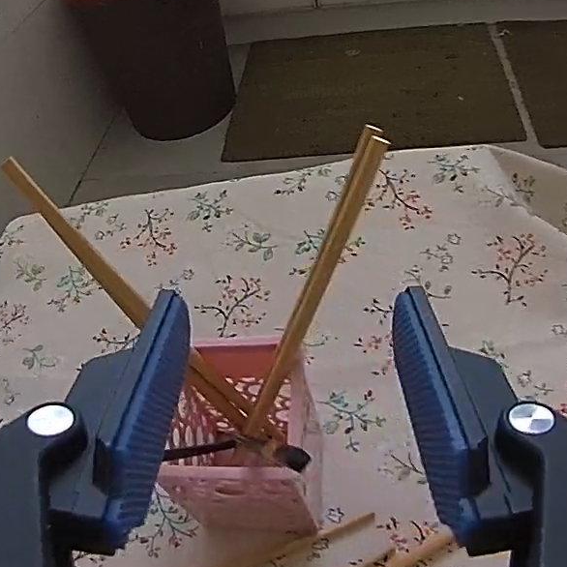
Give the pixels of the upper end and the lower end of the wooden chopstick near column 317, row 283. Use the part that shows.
column 380, row 130 and column 250, row 433
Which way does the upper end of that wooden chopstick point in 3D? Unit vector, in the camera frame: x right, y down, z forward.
x=0.35, y=-0.86, z=-0.38
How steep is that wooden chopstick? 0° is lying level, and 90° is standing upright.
49°
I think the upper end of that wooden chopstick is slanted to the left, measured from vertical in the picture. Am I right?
No
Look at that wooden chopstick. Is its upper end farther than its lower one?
No
